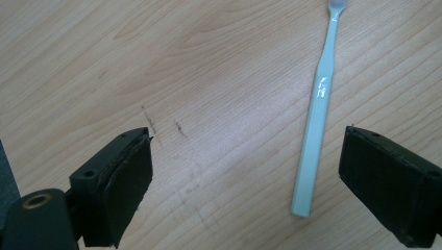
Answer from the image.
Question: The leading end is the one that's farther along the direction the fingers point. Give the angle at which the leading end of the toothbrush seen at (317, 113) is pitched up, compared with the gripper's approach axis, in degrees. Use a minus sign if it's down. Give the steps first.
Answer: Ends: upper (337, 0); lower (299, 215)
Axis, lower to upper (right, down, forward): [0.23, -0.96, 0.14]
Fingers: [0.00, -0.30, 0.95]
Result: 64

